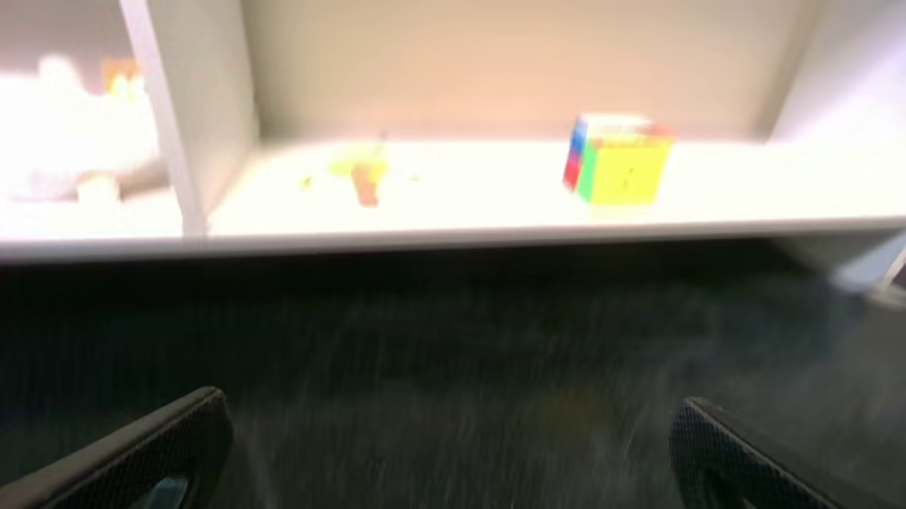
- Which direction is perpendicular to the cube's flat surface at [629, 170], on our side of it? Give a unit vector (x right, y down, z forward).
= [0.14, 0.52, -0.85]
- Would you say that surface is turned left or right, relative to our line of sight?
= Right.
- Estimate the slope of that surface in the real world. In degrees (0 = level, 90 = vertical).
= 89 degrees.
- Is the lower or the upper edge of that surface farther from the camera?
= Lower.
